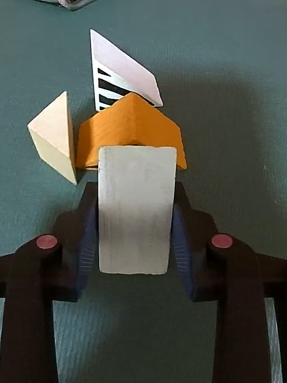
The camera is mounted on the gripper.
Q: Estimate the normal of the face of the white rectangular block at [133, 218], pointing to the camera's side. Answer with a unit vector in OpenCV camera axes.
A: (0.00, 0.33, -0.95)
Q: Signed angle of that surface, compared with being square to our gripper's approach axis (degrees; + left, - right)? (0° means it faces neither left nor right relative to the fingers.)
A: 2
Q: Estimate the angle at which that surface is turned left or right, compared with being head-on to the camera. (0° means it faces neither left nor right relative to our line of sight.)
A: left by 2 degrees
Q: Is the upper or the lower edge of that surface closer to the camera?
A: the upper edge
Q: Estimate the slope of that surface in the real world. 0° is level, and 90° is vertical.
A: 44 degrees
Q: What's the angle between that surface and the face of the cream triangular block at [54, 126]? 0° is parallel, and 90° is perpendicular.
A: 40 degrees
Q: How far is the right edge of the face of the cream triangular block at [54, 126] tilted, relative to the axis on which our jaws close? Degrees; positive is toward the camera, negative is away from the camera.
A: -2
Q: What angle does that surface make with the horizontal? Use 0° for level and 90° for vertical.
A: 4 degrees
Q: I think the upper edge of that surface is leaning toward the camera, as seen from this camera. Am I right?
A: no
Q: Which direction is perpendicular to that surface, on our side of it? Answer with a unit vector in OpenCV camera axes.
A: (0.06, -0.36, -0.93)
